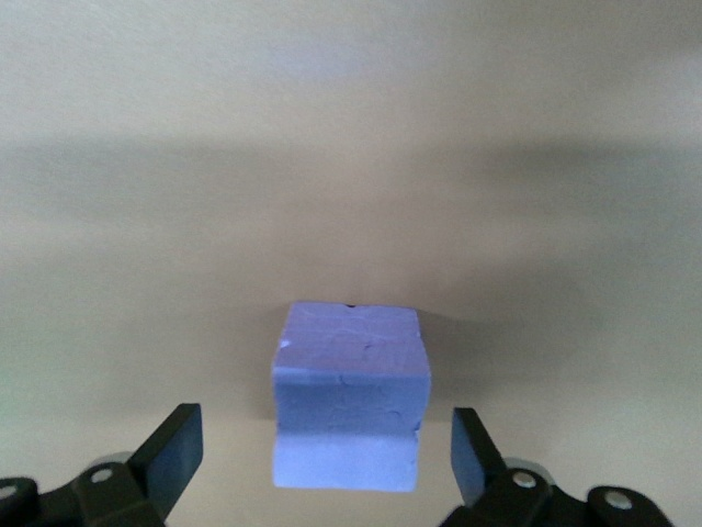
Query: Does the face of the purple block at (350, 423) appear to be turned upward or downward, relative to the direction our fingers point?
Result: Down.
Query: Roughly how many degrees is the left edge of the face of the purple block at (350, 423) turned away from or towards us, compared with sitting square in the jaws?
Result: 0°.
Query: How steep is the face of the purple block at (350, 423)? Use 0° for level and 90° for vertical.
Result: 3°.
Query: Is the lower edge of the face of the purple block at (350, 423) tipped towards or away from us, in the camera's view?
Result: Away.
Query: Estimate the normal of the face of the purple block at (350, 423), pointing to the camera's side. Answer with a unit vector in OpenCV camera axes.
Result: [-0.01, 0.37, -0.93]
